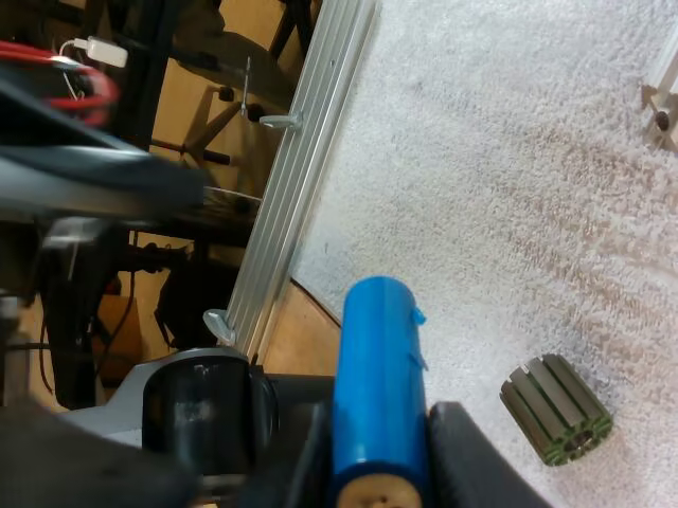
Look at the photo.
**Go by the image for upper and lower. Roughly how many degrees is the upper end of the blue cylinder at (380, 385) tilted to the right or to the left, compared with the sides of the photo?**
0°.

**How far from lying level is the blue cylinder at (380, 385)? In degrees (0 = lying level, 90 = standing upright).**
29°.

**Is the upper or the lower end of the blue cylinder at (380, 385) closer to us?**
The lower end.

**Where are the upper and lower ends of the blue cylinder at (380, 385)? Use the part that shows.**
(381, 276) and (380, 501)

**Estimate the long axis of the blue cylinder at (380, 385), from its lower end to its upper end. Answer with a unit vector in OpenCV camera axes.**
(0.06, -0.40, 0.92)

